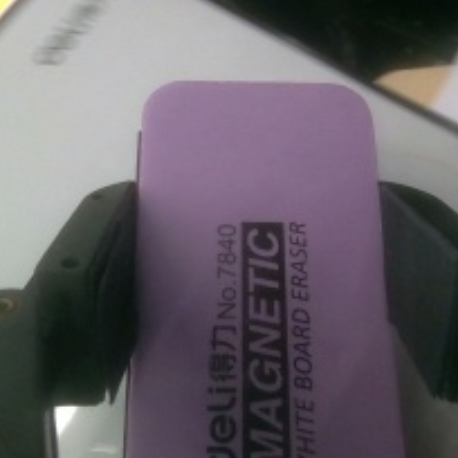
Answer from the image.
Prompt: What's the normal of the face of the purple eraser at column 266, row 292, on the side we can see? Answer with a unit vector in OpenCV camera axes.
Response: [0.03, -0.27, -0.96]

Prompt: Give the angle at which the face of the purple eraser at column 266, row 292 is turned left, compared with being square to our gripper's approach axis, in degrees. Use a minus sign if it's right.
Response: 0

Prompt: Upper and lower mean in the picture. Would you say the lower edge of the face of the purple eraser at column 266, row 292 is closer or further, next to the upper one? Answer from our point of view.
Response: Closer

